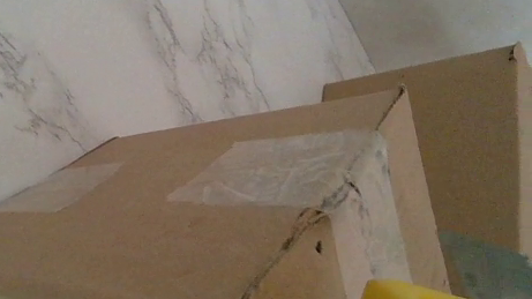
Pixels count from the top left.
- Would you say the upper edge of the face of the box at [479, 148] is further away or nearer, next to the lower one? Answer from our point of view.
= further away
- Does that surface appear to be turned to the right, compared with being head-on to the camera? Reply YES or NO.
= NO
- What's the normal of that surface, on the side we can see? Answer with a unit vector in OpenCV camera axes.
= [-0.58, -0.35, -0.73]
